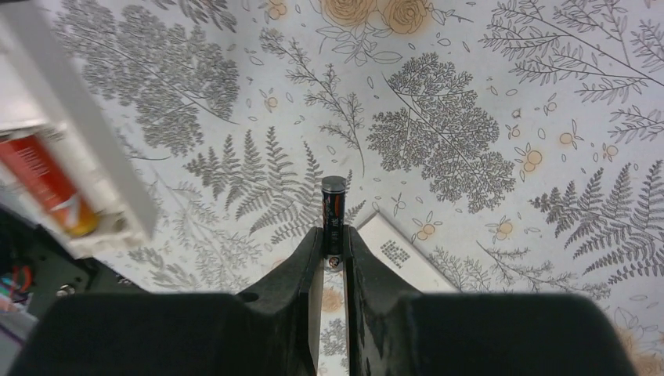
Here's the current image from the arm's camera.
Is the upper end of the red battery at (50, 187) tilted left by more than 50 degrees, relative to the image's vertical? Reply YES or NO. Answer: NO
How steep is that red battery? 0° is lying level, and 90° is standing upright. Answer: 21 degrees
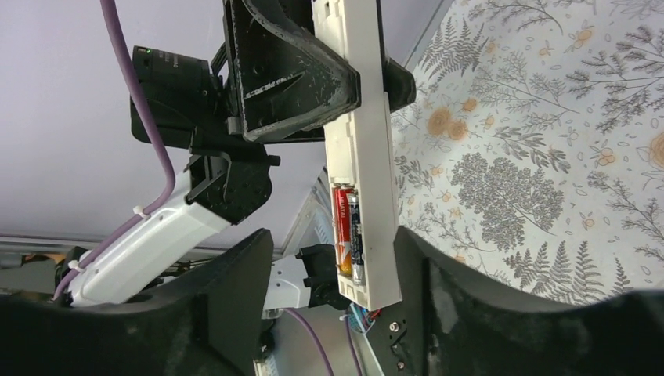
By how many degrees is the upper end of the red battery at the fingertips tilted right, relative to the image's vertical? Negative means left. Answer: -2
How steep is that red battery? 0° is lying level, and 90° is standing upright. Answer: 14 degrees
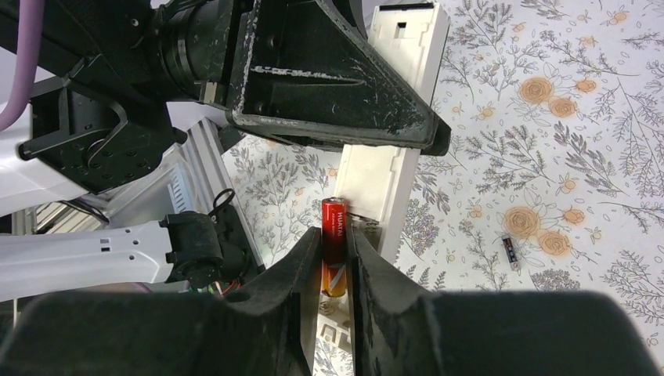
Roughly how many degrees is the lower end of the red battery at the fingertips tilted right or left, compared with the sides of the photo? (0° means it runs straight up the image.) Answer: 0 degrees
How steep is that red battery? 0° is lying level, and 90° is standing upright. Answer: 30 degrees
